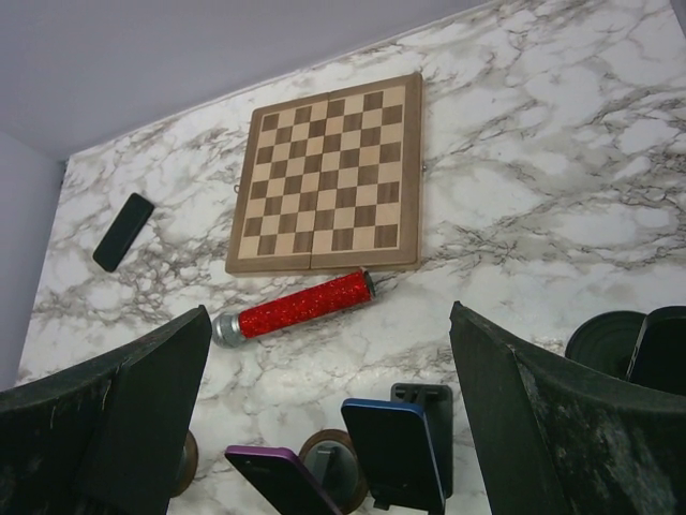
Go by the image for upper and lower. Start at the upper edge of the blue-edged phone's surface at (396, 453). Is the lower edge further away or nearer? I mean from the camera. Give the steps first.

Normal (right, down, forward): x=-0.29, y=0.53, z=-0.80
Result: further away

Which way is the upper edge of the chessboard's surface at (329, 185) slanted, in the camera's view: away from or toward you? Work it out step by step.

Normal (right, down, forward): x=-0.38, y=-0.33, z=-0.86
Result: away from me

